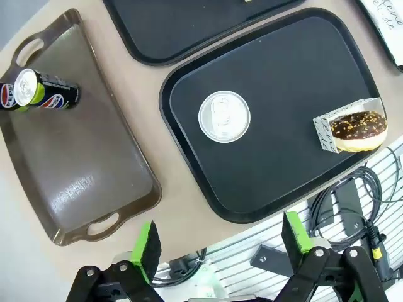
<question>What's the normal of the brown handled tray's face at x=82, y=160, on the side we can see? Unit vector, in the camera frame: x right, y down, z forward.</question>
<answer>(-0.09, 0.13, -0.99)</answer>
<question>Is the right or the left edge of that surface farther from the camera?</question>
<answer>left</answer>
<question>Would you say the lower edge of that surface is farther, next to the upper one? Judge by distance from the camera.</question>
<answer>yes</answer>
